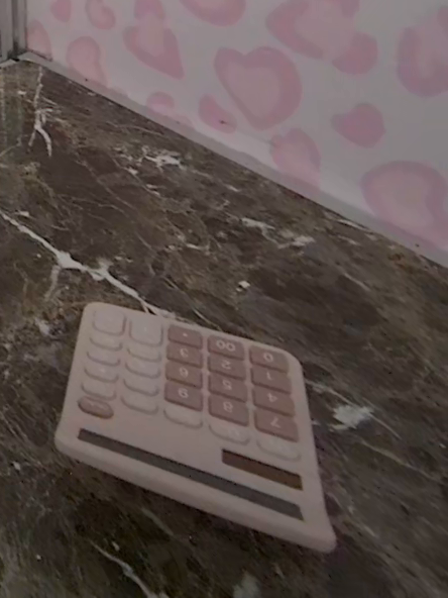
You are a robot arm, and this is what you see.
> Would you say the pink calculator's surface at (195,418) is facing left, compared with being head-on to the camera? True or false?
False.
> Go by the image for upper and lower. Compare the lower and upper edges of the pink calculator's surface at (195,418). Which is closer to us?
The lower edge.
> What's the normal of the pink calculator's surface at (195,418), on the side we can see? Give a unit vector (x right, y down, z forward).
(0.15, -0.82, -0.55)
